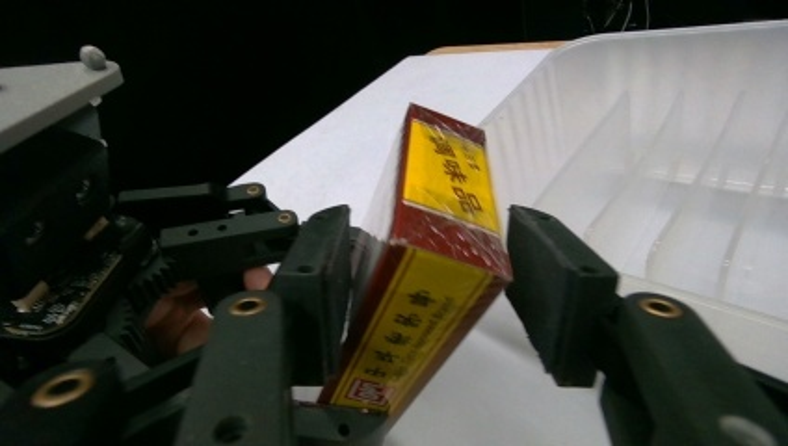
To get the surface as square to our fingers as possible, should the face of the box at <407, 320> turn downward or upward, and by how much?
Turn it 21° upward.
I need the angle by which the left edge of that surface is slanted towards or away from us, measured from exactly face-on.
2° away from us.
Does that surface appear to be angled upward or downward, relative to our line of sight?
Downward.
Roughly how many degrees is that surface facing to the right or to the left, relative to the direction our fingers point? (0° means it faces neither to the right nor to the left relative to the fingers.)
3° to the left.
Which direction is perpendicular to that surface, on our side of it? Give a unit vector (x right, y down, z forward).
x=-0.05, y=0.63, z=-0.78
